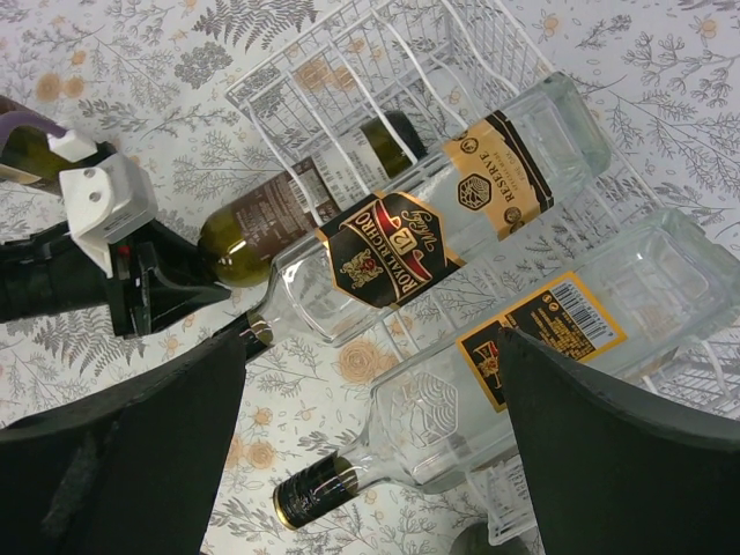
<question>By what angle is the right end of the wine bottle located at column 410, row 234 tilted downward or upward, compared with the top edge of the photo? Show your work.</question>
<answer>Ends: right column 593, row 115; left column 245, row 342
Result: 33° up</answer>
